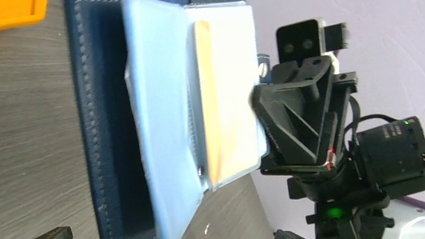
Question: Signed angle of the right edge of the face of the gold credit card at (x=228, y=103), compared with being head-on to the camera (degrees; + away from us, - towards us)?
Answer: 56

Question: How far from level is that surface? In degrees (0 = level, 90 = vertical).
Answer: 24 degrees.

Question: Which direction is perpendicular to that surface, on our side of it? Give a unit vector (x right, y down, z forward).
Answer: [0.80, -0.03, -0.60]

